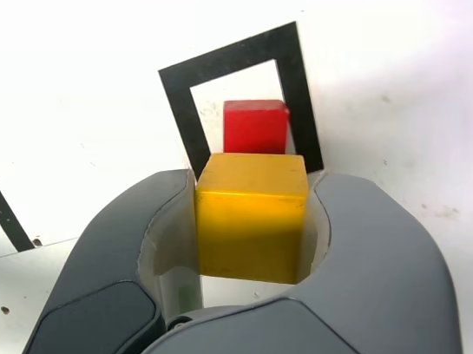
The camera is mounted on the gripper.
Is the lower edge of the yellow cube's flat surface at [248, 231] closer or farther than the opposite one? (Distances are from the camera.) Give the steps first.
Normal (right, down, forward): x=-0.09, y=0.30, z=-0.95
Result: Farther.
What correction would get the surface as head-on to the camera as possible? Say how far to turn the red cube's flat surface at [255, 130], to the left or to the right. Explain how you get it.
Normal (right, down, forward): x=0.01, y=0.30, z=-0.95
Result: Turn it 4 degrees left.
